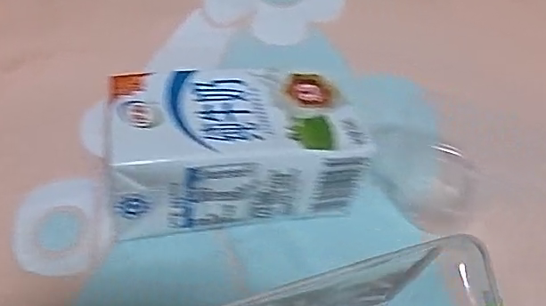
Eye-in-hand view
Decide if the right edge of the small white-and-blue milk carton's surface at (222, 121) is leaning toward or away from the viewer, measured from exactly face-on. away from the viewer
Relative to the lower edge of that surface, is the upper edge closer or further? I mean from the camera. further
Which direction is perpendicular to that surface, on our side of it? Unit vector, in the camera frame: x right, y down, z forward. (0.20, -0.76, -0.62)
